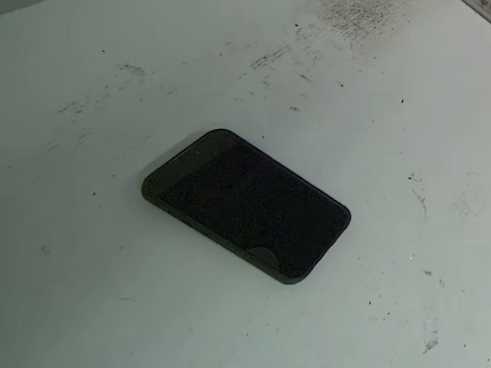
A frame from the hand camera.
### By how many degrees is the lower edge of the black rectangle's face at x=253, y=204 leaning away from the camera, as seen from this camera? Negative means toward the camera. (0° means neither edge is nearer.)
-22

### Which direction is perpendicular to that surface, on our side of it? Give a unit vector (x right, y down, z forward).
[0.09, -0.40, -0.91]

